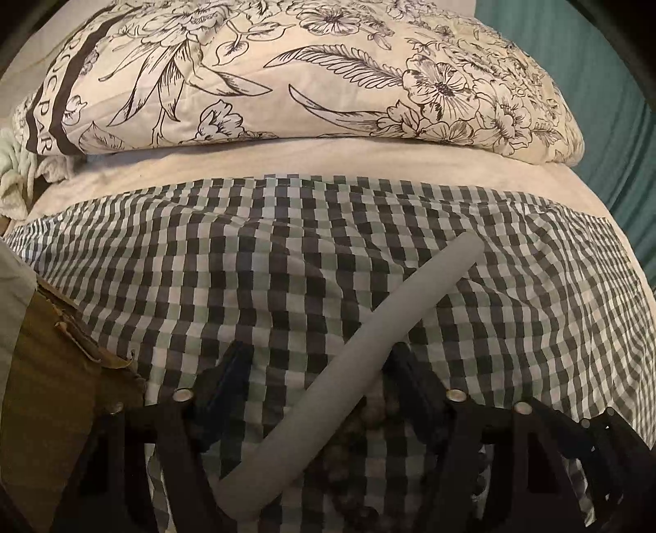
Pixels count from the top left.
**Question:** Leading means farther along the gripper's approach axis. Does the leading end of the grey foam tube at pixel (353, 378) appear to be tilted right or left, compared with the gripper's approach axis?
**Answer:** Right

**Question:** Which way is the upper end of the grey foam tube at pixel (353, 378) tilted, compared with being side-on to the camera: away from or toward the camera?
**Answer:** Away

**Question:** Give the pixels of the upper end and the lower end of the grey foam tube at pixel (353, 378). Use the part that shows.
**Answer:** (463, 224) and (218, 506)

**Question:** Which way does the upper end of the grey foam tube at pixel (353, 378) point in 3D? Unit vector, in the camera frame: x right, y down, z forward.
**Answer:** x=0.65, y=-0.59, z=0.48

